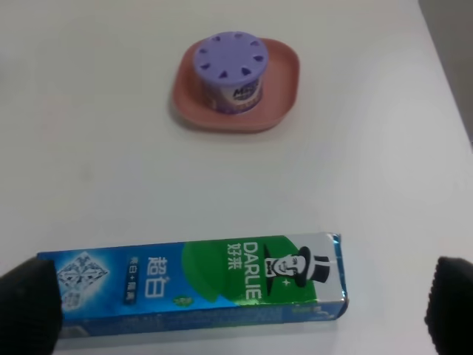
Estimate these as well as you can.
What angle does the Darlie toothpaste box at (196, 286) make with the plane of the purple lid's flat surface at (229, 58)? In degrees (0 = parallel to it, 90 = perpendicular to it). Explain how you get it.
Ends: right (345, 276); left (36, 298)
Axis, left to right (right, down, forward): [1.00, -0.07, 0.00]
Other normal: [-0.03, -0.53, -0.85]
Result: 1 degree
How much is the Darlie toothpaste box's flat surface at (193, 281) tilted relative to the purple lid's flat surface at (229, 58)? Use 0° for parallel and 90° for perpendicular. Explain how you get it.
Normal (right, down, forward): [-0.04, -0.57, -0.82]
Other normal: [-0.03, -0.53, -0.85]
Result: 3 degrees
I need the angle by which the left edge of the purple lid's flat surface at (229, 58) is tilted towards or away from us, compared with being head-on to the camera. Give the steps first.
Normal (right, down, forward): [-0.03, -0.53, -0.85]
Result: Away from us by 3 degrees
